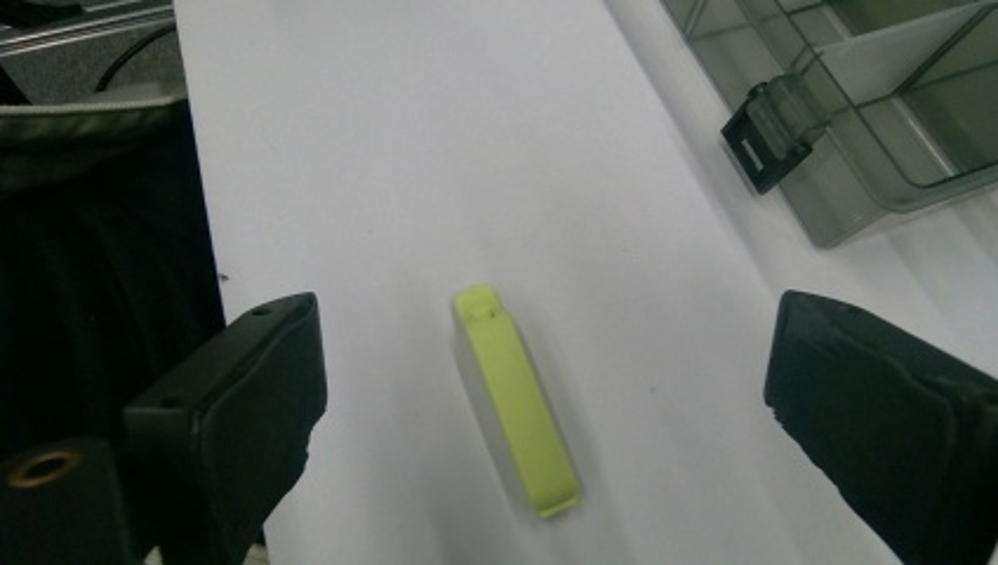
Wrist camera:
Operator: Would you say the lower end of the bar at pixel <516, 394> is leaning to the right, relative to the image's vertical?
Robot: Yes
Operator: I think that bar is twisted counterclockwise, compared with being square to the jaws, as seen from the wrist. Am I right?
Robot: Yes
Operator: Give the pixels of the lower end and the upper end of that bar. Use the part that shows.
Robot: <563, 511> and <473, 286>
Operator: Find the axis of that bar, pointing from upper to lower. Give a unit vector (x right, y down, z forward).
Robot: (0.37, 0.88, -0.31)
